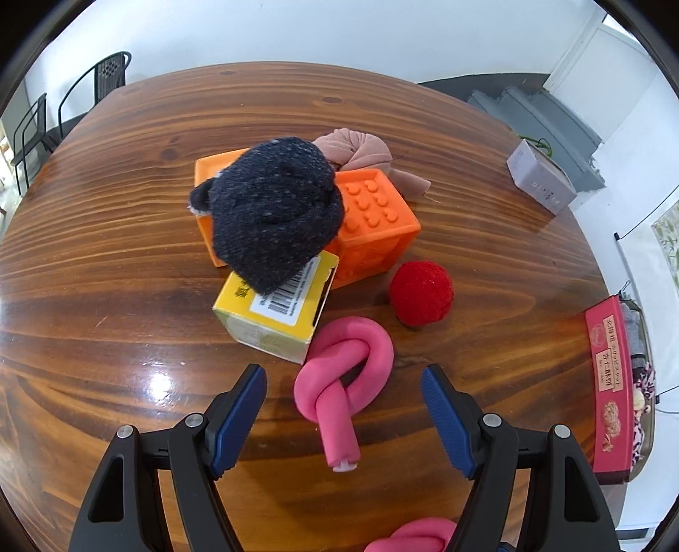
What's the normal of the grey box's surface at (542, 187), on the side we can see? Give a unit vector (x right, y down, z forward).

(-0.27, 0.80, -0.53)

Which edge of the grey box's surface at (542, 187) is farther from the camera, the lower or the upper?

Lower.

